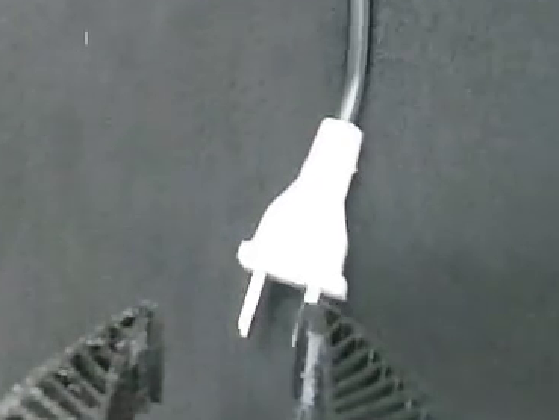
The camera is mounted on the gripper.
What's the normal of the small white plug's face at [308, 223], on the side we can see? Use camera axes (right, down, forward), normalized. [0.12, -0.05, -0.99]
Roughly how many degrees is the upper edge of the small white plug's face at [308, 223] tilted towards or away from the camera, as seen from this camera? away from the camera by 2 degrees
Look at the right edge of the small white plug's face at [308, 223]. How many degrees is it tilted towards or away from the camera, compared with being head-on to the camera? away from the camera by 10 degrees
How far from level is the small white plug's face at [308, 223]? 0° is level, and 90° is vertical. 7 degrees
